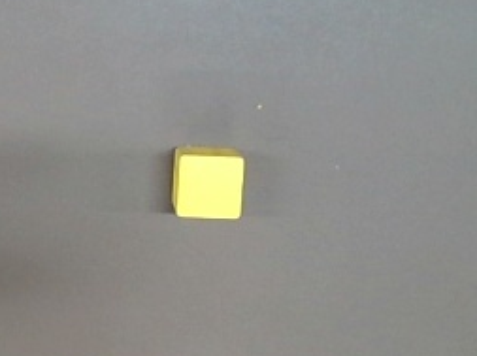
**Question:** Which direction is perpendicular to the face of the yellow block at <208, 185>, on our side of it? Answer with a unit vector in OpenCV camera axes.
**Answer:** x=0.11, y=0.14, z=-0.98

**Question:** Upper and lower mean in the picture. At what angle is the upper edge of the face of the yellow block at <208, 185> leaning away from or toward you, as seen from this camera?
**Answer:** 9 degrees toward me

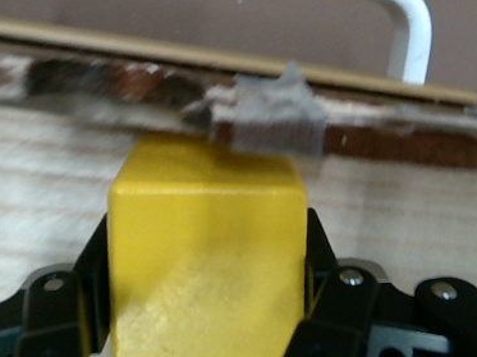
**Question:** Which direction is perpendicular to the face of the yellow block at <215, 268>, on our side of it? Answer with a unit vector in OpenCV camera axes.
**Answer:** x=0.08, y=0.31, z=-0.95

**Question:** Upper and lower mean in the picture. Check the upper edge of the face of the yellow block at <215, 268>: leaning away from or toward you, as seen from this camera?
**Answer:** toward me

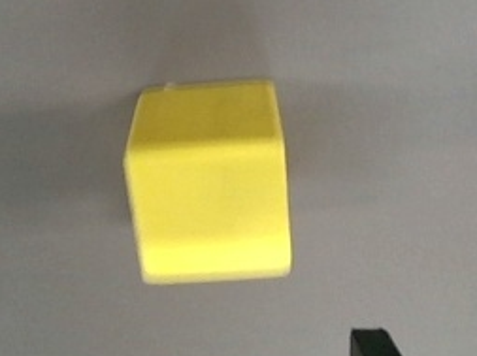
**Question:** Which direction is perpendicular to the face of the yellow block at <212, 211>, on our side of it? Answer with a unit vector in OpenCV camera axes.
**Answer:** x=0.01, y=0.49, z=-0.87

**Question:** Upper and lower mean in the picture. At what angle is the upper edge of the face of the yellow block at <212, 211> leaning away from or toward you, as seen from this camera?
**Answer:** 32 degrees toward me

